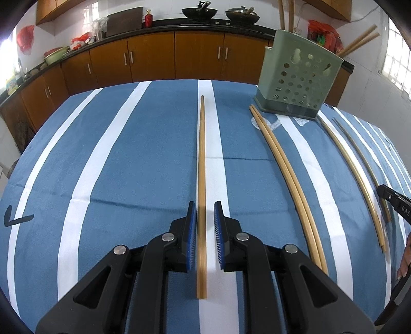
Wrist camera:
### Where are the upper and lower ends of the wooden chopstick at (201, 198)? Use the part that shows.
(202, 95) and (202, 298)

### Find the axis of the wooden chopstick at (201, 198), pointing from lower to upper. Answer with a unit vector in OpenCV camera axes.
[-0.01, -0.78, 0.62]

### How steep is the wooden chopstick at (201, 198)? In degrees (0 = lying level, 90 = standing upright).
1°

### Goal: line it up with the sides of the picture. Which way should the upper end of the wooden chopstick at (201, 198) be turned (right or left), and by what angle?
0°

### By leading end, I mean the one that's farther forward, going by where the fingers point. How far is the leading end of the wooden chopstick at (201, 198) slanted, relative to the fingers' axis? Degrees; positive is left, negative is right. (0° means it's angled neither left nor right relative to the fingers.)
0

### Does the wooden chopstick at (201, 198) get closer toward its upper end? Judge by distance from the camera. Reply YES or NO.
NO

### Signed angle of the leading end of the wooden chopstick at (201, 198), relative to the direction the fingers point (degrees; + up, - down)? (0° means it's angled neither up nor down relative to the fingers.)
36

